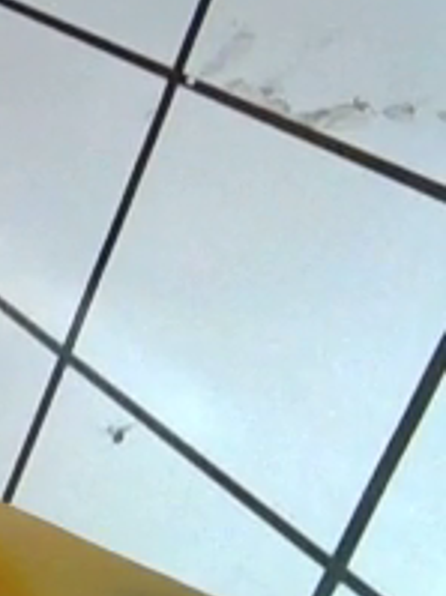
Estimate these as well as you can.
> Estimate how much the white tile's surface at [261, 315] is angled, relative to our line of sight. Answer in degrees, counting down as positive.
-1
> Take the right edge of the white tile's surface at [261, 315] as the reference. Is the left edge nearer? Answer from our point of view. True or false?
false
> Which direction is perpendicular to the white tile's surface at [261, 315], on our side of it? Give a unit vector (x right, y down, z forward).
(-0.63, -0.02, -0.78)
